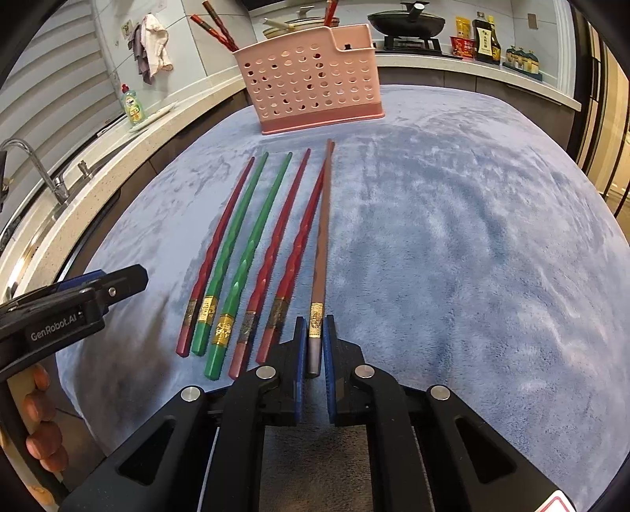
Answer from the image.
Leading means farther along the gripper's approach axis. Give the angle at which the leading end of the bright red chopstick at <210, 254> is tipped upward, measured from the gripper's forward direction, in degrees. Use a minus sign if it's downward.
36

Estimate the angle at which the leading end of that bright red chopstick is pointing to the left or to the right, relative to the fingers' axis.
Right by 1°

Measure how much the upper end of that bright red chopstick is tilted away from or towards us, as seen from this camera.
Away by 45°

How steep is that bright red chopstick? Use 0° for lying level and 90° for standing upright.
1°

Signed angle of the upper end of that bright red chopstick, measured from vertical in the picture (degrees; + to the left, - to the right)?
-20

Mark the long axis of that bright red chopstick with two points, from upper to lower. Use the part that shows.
<253, 157> and <180, 356>

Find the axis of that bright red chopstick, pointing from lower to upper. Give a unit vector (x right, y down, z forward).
(0.02, -0.76, 0.65)

